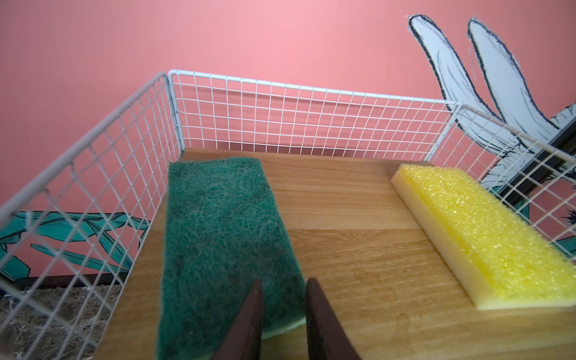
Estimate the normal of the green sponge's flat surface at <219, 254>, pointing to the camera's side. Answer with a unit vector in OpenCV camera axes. [0.21, -0.71, -0.67]
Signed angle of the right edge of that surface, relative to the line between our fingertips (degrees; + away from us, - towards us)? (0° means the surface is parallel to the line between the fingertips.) 11
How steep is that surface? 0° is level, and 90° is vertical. 4°
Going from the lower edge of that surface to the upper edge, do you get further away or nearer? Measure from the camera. Further away
